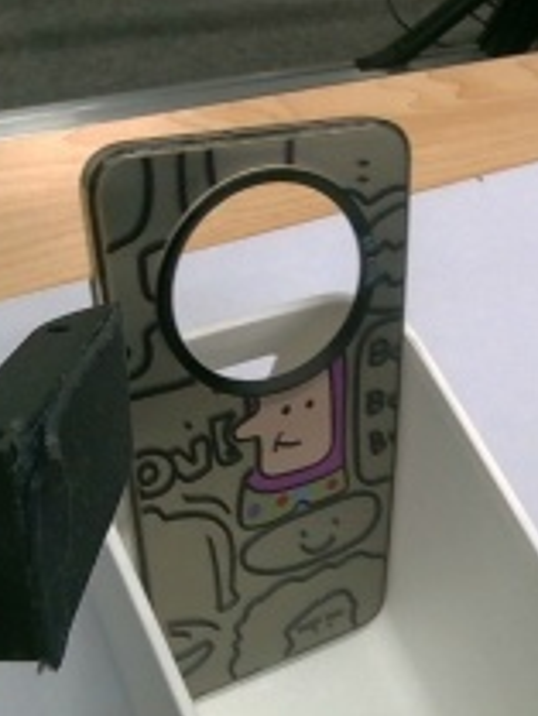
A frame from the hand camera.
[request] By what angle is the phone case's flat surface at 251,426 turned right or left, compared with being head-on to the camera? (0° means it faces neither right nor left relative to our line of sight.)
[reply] Right by 27 degrees
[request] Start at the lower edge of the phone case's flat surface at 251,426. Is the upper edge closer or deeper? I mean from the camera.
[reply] Closer
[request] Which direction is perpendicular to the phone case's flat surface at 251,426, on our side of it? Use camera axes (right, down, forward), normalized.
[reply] (0.42, 0.41, -0.81)
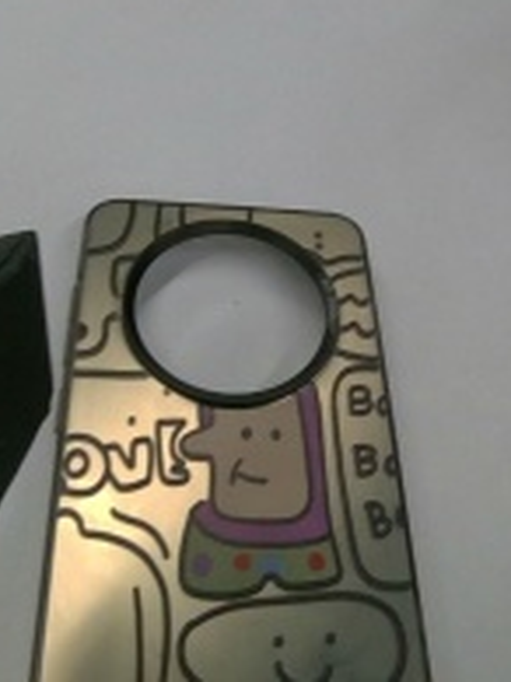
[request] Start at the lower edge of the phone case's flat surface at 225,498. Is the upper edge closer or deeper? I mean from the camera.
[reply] Deeper
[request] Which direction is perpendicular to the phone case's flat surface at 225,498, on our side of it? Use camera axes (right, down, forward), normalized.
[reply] (0.13, -0.50, -0.86)
